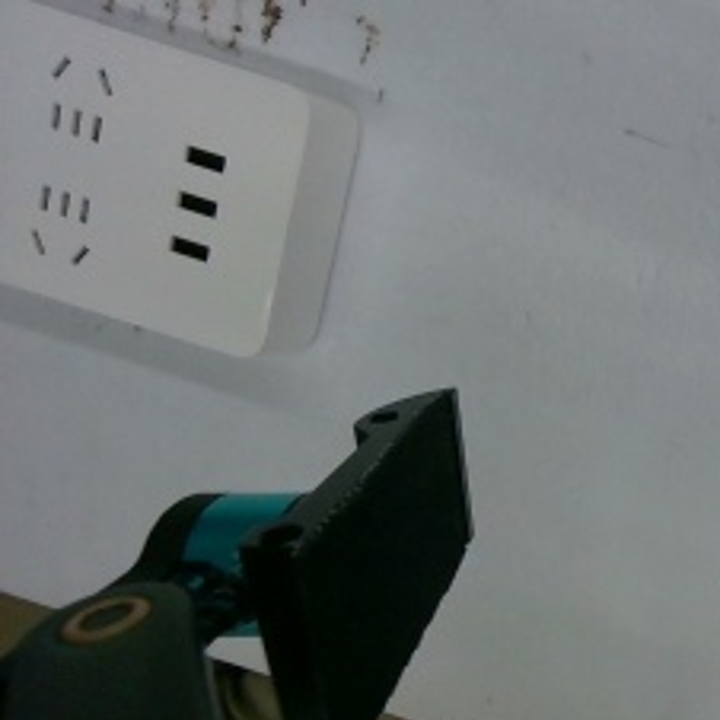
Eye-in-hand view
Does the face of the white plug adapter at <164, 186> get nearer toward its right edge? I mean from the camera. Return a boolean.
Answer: true
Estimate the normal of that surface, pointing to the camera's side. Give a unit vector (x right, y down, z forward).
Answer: (-0.46, 0.15, -0.87)
